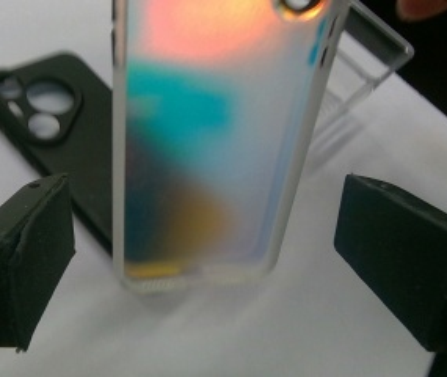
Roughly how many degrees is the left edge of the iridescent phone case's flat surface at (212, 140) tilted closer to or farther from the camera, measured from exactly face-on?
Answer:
19 degrees closer
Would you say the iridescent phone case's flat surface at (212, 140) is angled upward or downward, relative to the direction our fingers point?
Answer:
down
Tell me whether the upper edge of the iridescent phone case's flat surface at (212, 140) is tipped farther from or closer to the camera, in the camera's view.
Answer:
closer
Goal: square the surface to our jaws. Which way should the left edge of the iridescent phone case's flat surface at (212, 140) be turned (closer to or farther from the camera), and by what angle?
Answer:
turn it 11 degrees farther from the camera
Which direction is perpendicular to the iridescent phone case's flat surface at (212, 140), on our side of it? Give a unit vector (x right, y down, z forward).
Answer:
(0.32, 0.47, -0.82)
